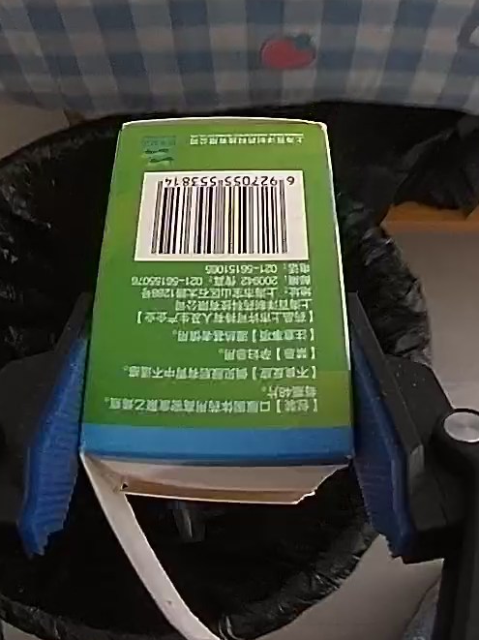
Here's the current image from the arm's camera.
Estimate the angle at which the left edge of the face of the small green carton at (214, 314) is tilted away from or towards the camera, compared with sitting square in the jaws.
Away by 4 deg.
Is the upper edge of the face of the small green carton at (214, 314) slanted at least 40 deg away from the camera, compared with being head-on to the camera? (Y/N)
N
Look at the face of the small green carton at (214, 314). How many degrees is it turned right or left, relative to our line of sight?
Left by 5 deg.
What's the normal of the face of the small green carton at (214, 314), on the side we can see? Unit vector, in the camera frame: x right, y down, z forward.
[-0.05, -0.36, -0.93]
